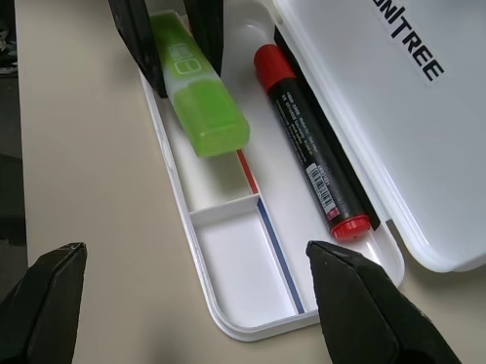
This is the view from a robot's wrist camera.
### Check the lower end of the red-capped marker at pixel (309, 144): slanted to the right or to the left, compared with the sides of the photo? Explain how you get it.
Ends: lower (353, 239); upper (262, 46)
Result: Right

